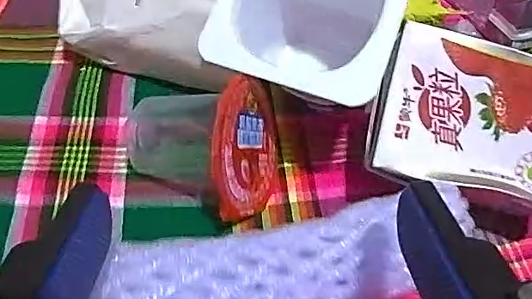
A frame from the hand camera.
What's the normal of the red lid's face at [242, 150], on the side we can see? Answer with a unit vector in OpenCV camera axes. [0.92, 0.04, -0.38]
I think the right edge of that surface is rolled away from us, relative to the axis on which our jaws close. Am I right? yes
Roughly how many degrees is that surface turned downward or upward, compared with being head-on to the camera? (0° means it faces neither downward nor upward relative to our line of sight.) 6° down
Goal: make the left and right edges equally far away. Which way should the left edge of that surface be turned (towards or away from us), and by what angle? turn it 65° away from us
